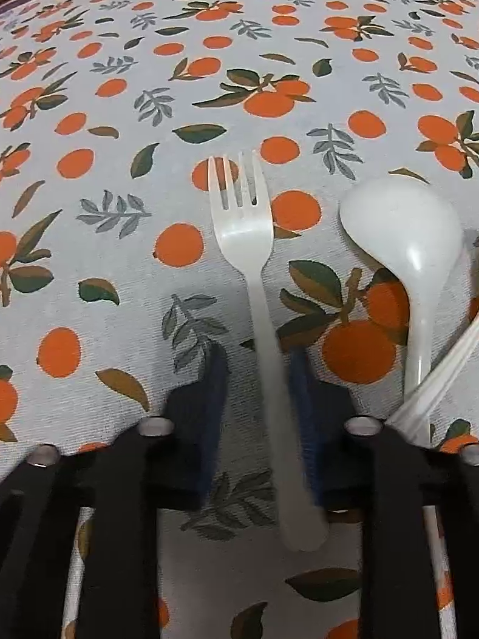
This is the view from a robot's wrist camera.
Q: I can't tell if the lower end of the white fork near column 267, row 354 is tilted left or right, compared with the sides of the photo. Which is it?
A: Right
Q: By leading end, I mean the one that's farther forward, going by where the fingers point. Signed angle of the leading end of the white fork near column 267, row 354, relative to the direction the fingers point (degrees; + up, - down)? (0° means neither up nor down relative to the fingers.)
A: 46
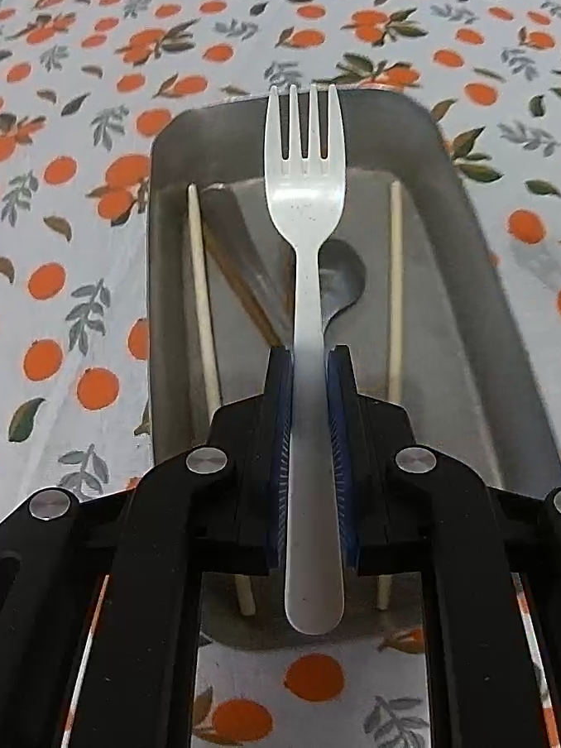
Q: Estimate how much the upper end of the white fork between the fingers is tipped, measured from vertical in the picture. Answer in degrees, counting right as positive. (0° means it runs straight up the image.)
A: -1
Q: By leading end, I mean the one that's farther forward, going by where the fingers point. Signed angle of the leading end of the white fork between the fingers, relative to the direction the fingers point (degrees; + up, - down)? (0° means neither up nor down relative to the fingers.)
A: 46
